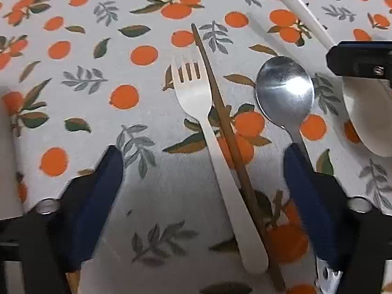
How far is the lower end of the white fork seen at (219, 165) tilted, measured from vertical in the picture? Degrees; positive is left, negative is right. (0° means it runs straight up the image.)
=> -20
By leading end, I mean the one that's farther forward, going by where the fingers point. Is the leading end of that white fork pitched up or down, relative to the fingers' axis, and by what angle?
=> 37 degrees up
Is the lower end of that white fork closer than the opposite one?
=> Yes
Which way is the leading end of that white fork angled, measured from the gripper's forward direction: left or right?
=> Left
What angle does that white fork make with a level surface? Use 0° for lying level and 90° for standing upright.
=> 0 degrees
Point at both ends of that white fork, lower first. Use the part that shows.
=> (260, 273) and (179, 54)
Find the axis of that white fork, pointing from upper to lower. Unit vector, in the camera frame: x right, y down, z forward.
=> x=0.29, y=0.88, z=-0.38
